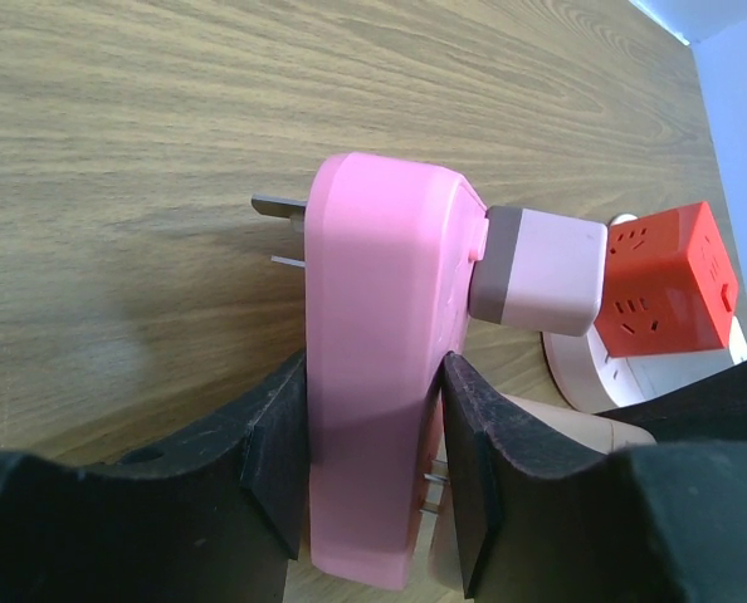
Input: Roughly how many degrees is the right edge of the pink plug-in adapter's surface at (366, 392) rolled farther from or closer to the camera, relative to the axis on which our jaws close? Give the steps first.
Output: Normal (right, down, forward): (-0.23, 0.38, -0.90)
Line between the fingertips: (1.00, -0.01, -0.06)
Result: 10 degrees closer to the camera
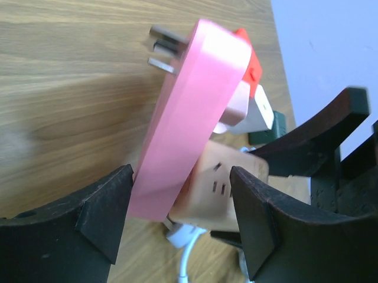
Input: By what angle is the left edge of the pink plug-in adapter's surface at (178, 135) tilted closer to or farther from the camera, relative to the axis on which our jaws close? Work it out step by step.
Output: Normal (right, down, forward): (0.10, 0.50, -0.86)
Line between the fingertips: (1.00, -0.01, -0.01)
Result: 6 degrees closer to the camera
